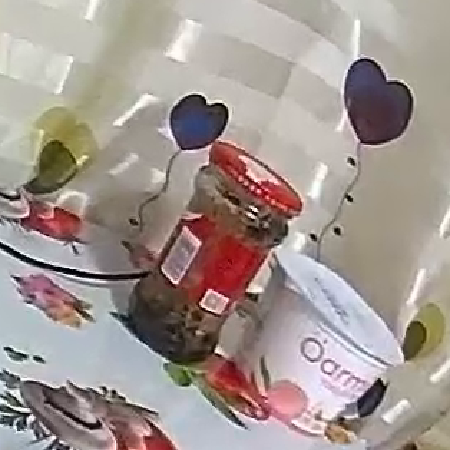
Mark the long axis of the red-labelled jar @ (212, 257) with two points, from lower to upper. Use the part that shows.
(159, 353) and (261, 159)
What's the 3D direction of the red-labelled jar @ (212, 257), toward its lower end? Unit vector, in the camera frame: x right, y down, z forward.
(-0.49, 0.84, 0.24)
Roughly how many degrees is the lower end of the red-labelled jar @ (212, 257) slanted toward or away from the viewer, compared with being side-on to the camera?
16° away from the viewer
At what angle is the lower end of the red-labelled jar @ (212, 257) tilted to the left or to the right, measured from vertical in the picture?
28° to the left
